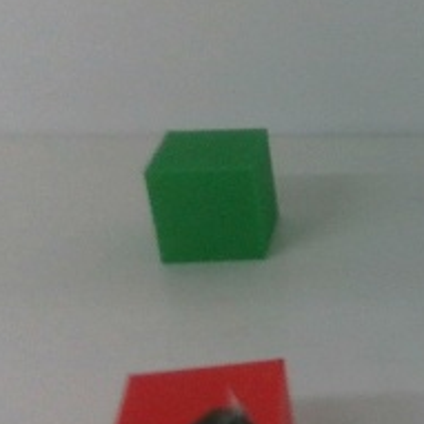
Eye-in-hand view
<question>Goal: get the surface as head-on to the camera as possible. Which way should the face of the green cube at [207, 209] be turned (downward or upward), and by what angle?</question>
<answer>turn it upward by 30 degrees</answer>
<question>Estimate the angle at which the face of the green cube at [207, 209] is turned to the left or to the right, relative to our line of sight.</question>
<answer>to the left by 9 degrees</answer>
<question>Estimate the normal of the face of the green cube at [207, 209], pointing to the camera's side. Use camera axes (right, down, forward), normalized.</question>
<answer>[-0.14, 0.50, -0.86]</answer>
